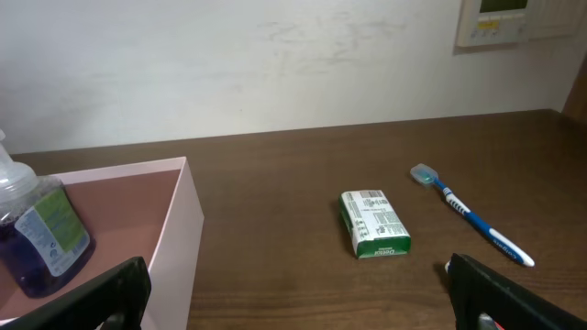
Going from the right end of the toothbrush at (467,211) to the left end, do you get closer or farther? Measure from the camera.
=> farther
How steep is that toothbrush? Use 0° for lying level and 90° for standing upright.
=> 0 deg
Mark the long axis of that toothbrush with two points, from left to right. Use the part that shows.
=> (416,165) and (529,269)
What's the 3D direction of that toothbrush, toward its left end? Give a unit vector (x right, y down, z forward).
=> (-0.17, -0.48, 0.86)
